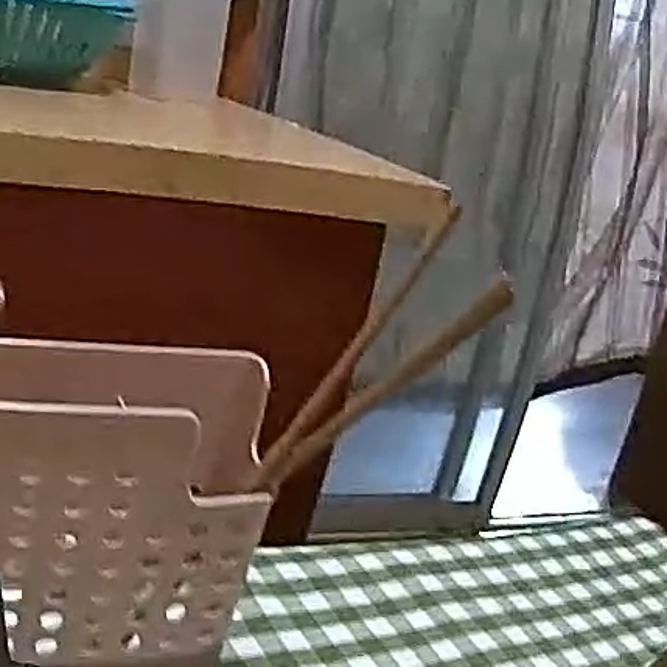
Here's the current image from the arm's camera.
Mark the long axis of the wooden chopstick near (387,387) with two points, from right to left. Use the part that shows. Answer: (514,284) and (255,487)
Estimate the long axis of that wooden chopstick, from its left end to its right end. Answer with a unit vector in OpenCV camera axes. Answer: (0.76, -0.61, -0.22)
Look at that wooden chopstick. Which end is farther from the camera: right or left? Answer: Left
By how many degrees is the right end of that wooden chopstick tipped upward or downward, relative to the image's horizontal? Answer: Up by 38 degrees
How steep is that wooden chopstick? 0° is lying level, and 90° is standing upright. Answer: 53 degrees
